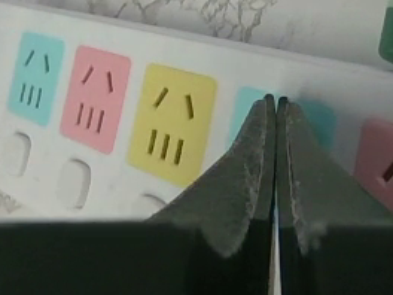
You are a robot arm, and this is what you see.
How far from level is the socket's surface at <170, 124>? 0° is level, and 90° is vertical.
0°

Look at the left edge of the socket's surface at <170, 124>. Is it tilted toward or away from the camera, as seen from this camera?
away from the camera

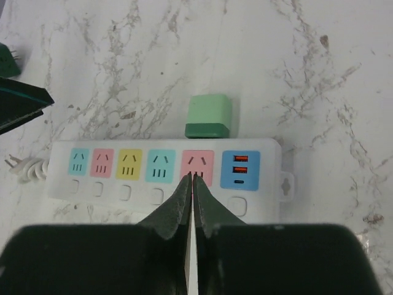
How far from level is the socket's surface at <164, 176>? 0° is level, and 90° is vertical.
0°

